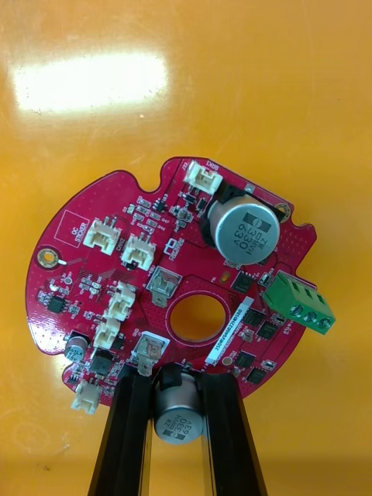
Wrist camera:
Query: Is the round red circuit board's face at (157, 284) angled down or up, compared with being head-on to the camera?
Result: Down.
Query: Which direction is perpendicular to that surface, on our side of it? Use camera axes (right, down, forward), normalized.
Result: [0.05, 0.34, -0.94]
